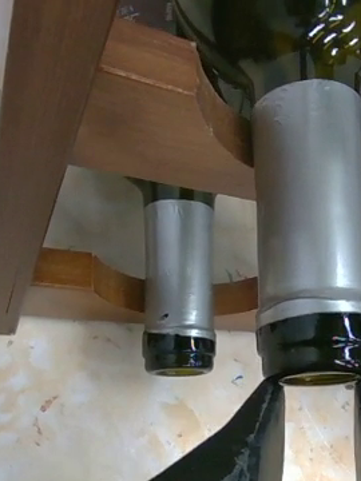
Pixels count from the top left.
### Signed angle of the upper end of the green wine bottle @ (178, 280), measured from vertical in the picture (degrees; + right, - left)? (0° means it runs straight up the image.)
0

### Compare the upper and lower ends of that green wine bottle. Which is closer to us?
the lower end

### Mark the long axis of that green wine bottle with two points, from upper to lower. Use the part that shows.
(177, 181) and (178, 376)

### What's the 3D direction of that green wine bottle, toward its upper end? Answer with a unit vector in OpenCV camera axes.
(0.01, -0.93, 0.36)

